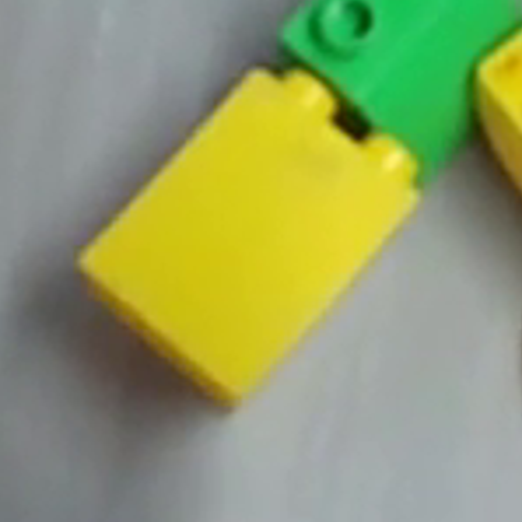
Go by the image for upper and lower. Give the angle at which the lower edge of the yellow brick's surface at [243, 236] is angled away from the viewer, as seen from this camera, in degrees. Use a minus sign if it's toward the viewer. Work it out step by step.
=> Normal (right, down, forward): x=0.03, y=-0.17, z=-0.99
Result: -11
